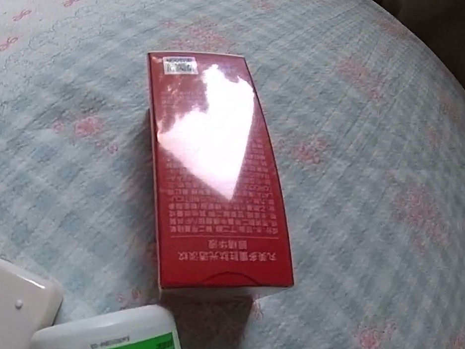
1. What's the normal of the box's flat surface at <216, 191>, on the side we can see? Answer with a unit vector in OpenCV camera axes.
[0.29, -0.46, -0.84]
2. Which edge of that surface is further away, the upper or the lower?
the upper edge
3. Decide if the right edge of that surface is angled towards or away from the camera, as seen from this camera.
away from the camera
